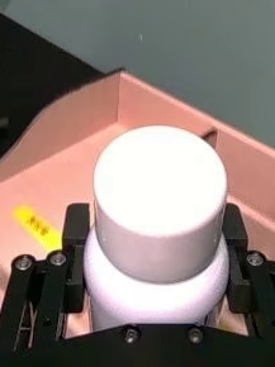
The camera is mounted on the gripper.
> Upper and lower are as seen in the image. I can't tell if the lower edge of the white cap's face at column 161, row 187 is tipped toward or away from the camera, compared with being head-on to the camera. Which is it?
Toward
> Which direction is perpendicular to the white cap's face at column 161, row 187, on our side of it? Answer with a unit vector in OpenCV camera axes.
[-0.02, -0.66, -0.75]
